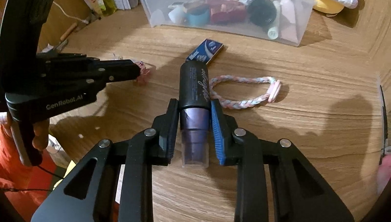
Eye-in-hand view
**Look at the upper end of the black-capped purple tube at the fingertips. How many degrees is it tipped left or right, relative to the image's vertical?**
0 degrees

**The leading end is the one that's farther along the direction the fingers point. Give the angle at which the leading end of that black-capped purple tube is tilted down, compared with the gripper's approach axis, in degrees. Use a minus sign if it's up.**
-45

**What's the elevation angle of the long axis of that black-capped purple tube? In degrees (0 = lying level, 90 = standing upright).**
12 degrees

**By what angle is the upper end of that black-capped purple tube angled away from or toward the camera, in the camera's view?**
away from the camera by 14 degrees

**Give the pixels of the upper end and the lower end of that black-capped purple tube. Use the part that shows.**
(194, 60) and (194, 168)

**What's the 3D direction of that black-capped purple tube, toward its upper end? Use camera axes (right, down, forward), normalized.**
x=-0.01, y=-0.97, z=0.24

